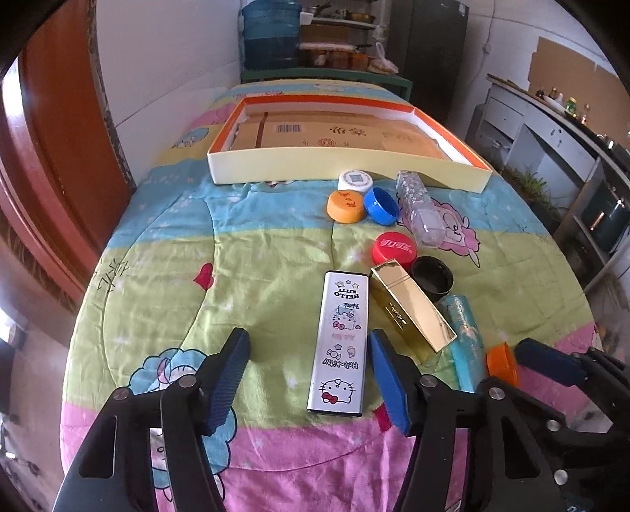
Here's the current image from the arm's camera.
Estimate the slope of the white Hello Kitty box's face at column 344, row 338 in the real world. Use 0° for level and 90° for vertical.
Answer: 4 degrees
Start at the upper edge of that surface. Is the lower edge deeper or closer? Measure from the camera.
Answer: closer
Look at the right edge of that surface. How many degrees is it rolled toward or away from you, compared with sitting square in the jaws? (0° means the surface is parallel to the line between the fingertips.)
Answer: 2 degrees toward
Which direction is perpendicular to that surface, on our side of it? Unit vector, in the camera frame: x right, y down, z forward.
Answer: [0.00, -0.61, -0.79]
